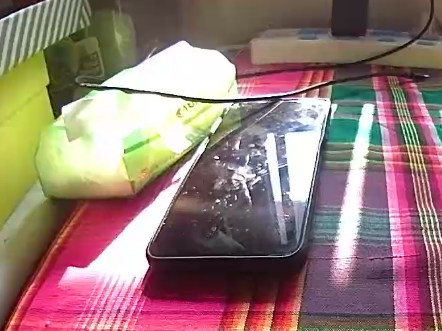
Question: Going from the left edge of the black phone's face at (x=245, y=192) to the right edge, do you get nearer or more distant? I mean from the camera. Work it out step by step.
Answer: Normal (right, down, forward): (-0.18, -0.85, -0.50)
Result: nearer

